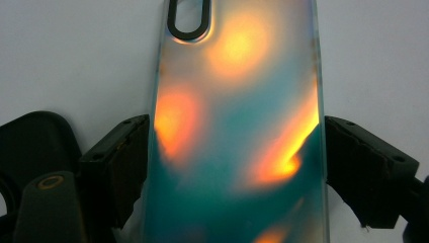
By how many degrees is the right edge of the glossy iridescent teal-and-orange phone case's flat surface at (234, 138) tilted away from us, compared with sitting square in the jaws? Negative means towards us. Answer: -3
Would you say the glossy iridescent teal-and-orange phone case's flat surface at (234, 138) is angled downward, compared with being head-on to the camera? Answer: no
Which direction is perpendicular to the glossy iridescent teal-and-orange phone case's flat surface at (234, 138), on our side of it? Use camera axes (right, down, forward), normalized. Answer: [-0.05, -0.22, -0.97]
